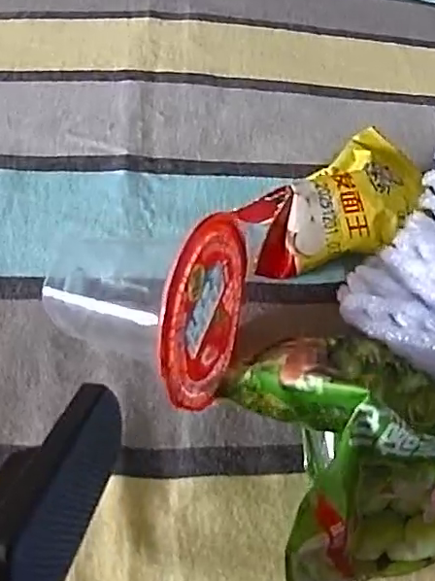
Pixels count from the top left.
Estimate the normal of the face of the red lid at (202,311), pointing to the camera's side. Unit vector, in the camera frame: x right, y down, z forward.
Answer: [0.88, 0.09, -0.47]
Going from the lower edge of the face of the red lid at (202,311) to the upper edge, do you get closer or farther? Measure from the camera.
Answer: Closer.
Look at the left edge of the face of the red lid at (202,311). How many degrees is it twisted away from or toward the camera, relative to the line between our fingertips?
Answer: 68 degrees toward.
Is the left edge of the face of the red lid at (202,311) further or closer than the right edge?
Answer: Closer.
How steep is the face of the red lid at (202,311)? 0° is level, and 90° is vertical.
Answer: 65 degrees.
